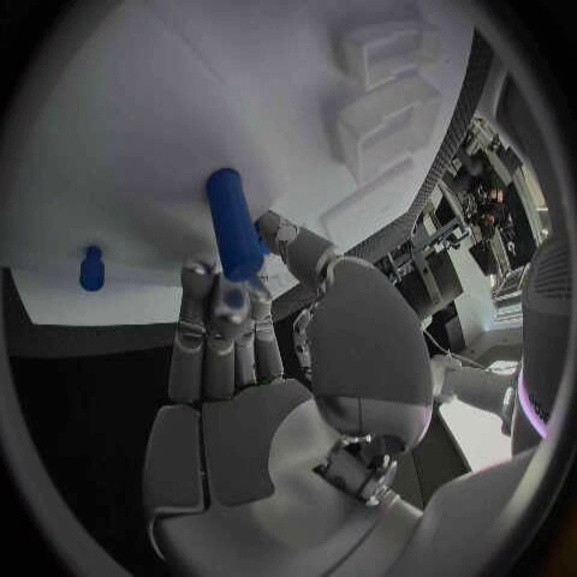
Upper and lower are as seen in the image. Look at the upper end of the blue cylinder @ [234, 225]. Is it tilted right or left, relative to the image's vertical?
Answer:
left
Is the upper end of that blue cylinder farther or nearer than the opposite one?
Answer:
farther
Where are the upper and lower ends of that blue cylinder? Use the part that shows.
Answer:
[219, 170] and [250, 277]
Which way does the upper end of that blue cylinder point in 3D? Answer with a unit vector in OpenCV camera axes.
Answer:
x=-0.41, y=-0.90, z=0.17
